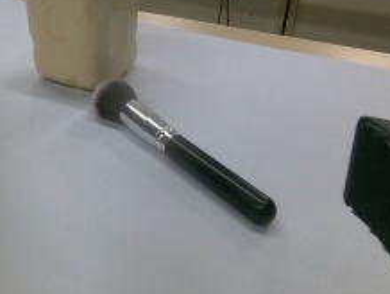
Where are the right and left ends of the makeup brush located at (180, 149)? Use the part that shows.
(273, 218) and (96, 87)
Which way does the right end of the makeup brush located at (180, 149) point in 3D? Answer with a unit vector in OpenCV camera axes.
x=0.70, y=0.50, z=-0.51
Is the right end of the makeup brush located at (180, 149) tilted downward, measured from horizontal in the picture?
yes
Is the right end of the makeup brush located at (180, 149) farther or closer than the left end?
closer
